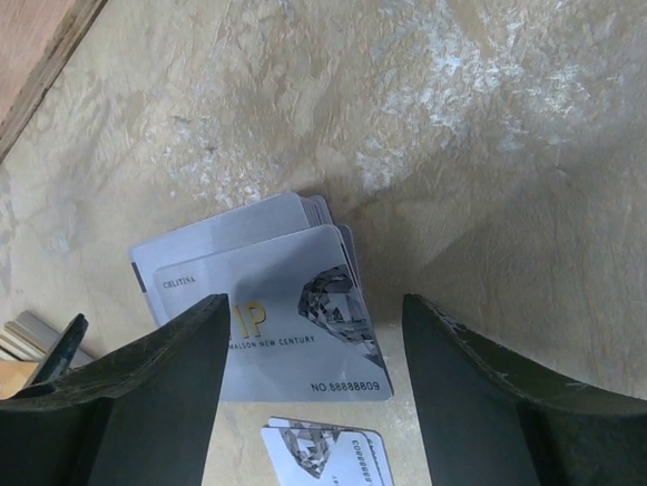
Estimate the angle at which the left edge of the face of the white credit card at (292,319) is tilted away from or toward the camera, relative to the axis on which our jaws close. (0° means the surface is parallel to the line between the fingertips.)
30 degrees away from the camera
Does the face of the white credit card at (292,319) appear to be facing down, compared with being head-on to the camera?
yes
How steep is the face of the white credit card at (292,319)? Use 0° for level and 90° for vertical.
2 degrees
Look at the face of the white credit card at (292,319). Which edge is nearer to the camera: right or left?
the right edge
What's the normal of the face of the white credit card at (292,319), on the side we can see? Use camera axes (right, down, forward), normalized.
[-0.49, 0.29, -0.82]
